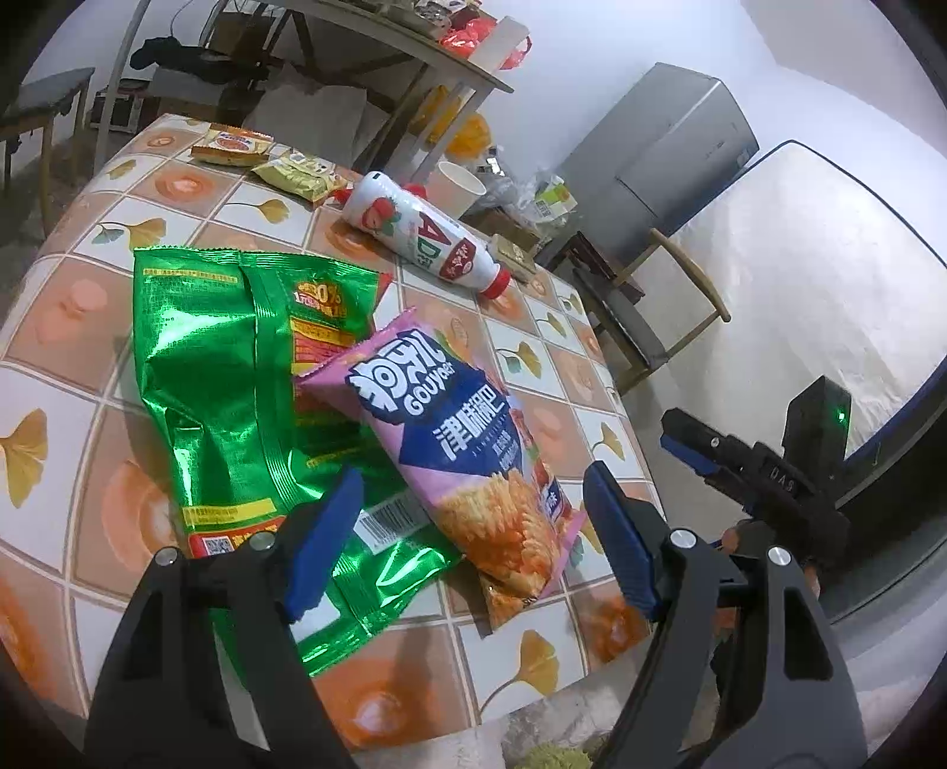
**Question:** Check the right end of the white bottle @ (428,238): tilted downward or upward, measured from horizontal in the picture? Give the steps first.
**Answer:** Ends: right (505,289); left (350,191)
Result: down

